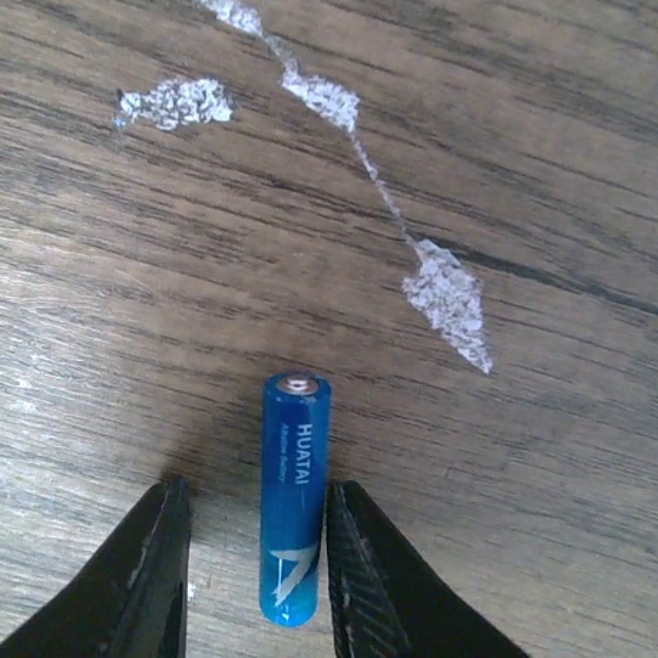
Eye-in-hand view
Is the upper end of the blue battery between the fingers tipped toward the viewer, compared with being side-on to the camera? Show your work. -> Ends: upper [299, 373]; lower [285, 625]
Axis, lower to upper (right, down, forward): x=0.07, y=-0.96, z=-0.29
Result: Yes
